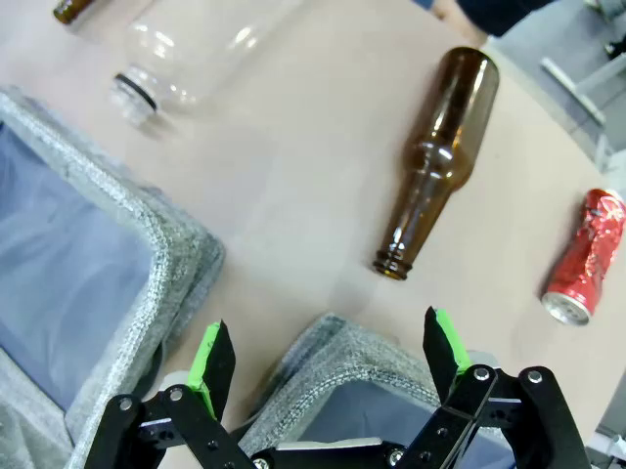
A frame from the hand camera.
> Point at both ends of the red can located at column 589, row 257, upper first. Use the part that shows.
column 613, row 192 and column 559, row 320
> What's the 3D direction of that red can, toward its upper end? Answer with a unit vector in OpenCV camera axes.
[0.63, -0.76, 0.16]
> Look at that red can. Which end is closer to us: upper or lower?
The lower end
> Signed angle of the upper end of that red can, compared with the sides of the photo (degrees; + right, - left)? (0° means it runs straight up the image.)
23
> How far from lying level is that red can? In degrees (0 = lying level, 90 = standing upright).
0°
